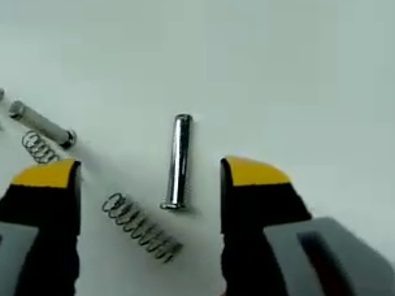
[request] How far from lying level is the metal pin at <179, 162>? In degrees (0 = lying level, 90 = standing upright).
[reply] 6 degrees
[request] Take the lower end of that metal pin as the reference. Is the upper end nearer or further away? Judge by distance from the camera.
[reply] Further away
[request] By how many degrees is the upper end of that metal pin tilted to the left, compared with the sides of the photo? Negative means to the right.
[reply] -5
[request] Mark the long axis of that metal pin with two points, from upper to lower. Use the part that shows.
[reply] <183, 114> and <174, 210>
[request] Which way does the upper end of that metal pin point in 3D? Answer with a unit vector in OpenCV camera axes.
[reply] [0.04, -0.95, 0.31]
